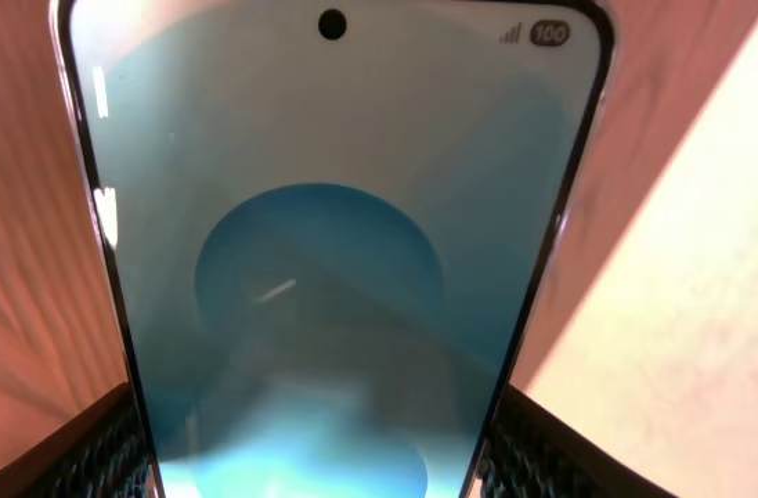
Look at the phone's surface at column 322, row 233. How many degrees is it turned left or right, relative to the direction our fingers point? 3° left.
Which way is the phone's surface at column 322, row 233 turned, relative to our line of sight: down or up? Down.
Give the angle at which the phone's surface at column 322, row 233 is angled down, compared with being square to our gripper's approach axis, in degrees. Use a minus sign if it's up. 1
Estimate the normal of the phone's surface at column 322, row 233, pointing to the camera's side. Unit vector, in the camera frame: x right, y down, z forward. (0.07, 0.45, -0.89)
